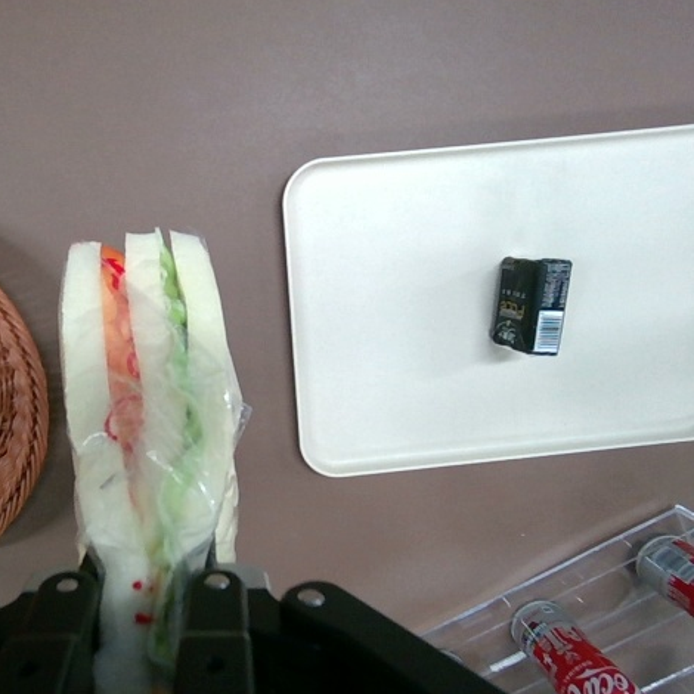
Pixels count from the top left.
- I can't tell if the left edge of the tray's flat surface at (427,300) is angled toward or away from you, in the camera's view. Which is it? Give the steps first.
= Normal (right, down, forward): x=0.24, y=0.20, z=-0.95
Result: toward
